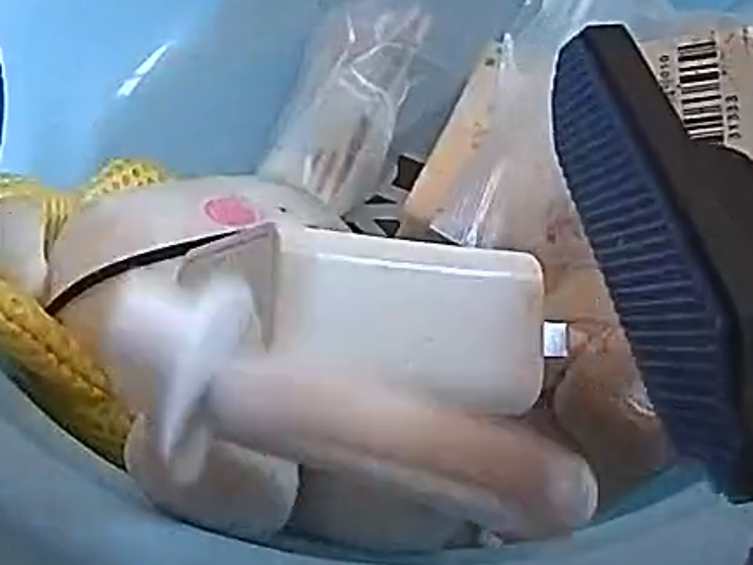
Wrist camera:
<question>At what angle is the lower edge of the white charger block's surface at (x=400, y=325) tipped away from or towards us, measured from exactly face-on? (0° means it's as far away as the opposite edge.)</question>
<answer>1° towards us.</answer>
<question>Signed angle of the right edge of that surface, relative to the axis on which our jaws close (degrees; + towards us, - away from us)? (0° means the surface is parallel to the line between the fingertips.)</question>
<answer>-22</answer>
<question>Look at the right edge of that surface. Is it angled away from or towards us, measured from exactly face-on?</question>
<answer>Away from us.</answer>
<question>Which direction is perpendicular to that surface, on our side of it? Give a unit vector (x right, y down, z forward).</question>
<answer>(0.47, -0.05, -0.88)</answer>
